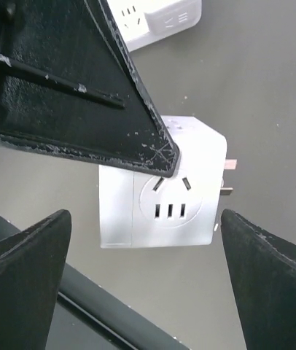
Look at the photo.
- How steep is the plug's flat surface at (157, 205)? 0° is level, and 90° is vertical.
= 30 degrees
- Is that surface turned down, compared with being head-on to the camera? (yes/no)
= Yes
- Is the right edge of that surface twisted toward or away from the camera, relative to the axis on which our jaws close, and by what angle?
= 3 degrees away from the camera
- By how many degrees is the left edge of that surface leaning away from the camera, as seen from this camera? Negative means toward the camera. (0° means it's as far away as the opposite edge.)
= -5
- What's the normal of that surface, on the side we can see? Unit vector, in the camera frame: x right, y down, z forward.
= (0.05, 0.31, -0.95)
